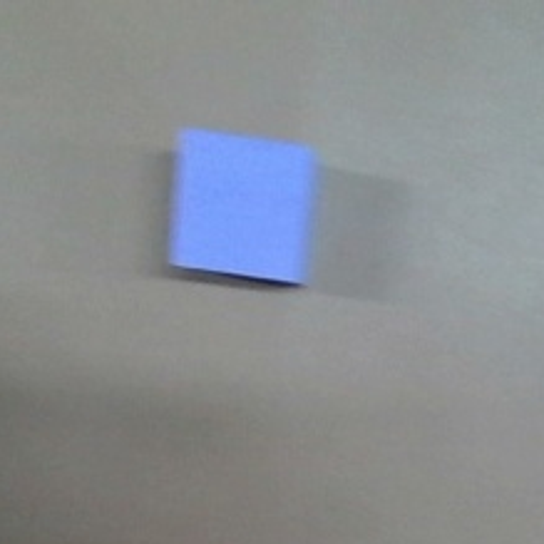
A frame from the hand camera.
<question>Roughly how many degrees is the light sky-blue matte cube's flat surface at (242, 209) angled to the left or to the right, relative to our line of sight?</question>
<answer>7° left</answer>
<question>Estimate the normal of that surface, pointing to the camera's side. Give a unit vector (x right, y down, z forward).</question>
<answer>x=-0.10, y=0.02, z=-0.99</answer>
